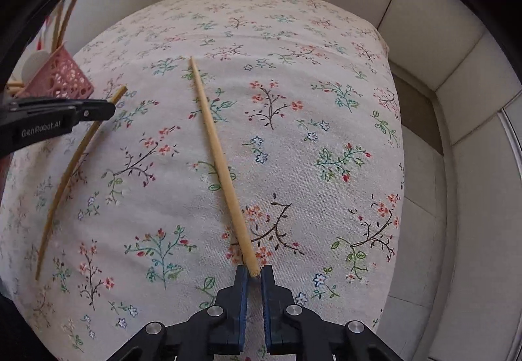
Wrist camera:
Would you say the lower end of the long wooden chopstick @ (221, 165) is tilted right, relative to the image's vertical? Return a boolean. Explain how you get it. Ends: lower (255, 276); upper (192, 56)
Result: True
